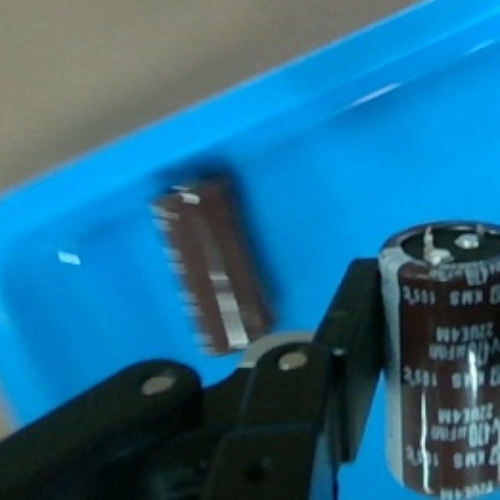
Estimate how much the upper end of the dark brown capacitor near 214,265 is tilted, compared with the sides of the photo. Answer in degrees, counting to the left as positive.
19
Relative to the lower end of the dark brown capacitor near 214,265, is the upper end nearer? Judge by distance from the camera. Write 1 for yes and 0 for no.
1
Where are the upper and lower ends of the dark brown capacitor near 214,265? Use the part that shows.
186,183 and 242,349
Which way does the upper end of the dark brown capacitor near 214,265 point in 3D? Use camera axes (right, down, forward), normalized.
x=-0.33, y=-0.92, z=-0.21
